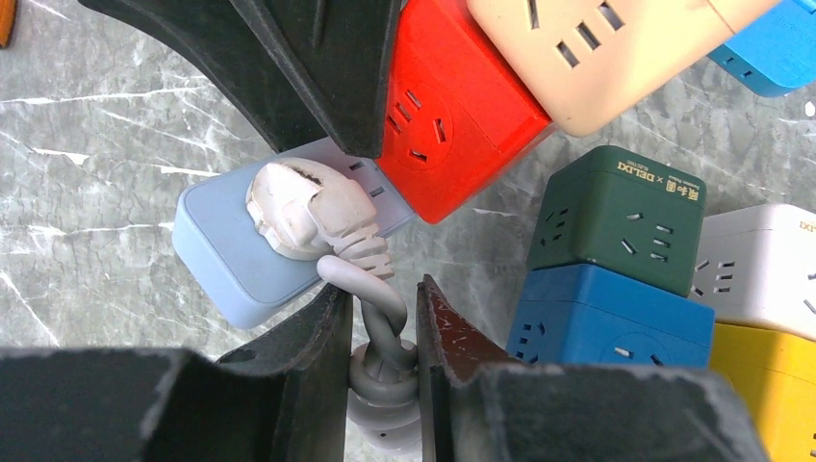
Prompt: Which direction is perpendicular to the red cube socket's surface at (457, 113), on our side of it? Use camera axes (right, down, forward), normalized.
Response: [-0.63, 0.40, -0.67]

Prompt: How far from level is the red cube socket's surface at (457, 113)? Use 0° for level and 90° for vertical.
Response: 43°

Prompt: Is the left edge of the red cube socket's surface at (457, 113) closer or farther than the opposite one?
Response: Farther

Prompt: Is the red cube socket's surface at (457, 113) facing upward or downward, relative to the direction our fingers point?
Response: Upward

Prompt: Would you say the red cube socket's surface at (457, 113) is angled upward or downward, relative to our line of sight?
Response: Downward

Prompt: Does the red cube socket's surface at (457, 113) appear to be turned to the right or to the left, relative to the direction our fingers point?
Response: To the left

